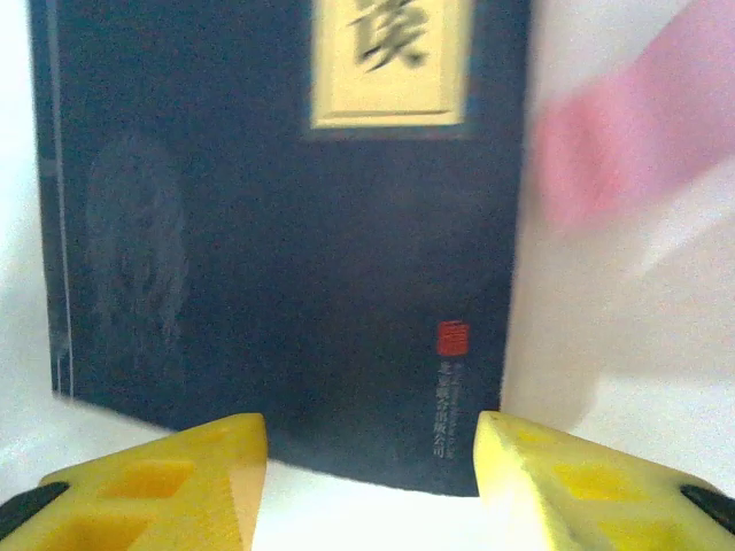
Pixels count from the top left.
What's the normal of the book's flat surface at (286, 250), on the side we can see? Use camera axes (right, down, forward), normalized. x=-0.34, y=0.18, z=-0.92
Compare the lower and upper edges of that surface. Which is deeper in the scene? Lower.
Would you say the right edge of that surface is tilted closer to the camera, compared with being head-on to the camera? Yes.
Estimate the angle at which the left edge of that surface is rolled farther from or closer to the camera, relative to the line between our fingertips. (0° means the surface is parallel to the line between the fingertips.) Farther by 20°.
